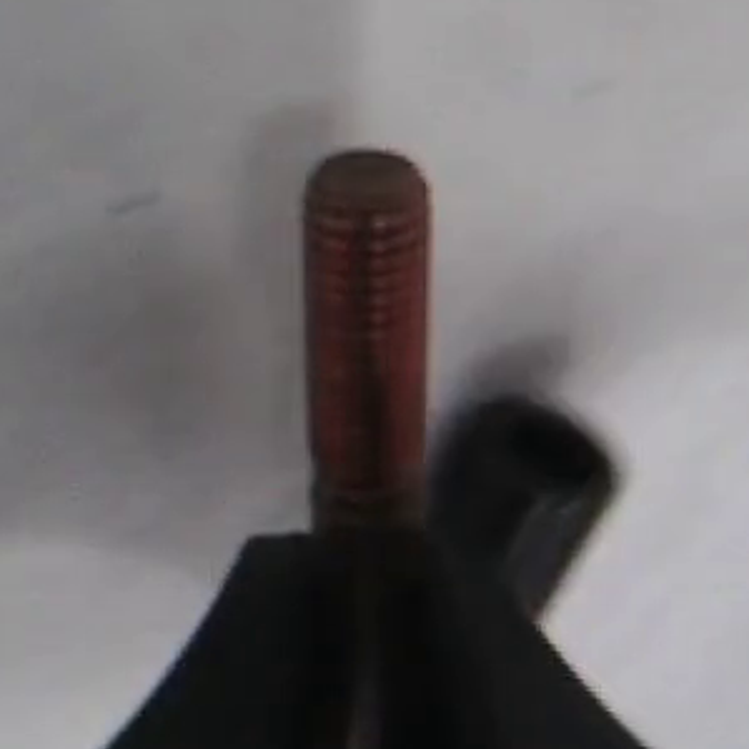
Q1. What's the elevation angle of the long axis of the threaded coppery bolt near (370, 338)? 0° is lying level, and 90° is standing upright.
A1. 10°

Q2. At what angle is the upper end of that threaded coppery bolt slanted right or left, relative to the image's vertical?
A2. 1° left

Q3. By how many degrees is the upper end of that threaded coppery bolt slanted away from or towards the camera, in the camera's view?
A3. 35° towards the camera

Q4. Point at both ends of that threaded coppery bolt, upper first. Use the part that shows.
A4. (368, 151) and (373, 528)

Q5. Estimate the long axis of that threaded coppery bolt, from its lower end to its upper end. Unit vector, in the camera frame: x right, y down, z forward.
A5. [-0.01, -0.81, -0.58]

